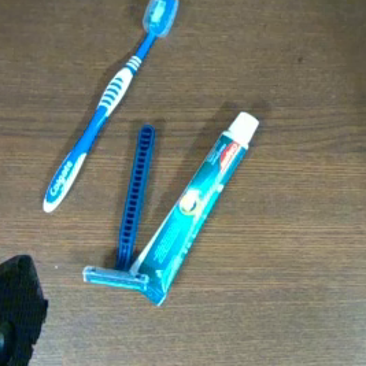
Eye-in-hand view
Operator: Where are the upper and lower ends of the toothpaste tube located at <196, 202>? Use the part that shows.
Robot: <249, 114> and <138, 298>
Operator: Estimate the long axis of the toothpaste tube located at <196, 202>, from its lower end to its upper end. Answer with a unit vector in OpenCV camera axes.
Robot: x=0.52, y=-0.85, z=-0.05
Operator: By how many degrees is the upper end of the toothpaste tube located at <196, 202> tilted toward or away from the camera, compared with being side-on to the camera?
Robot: 5 degrees toward
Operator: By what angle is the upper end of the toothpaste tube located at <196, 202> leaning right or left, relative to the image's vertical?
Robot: 31 degrees right
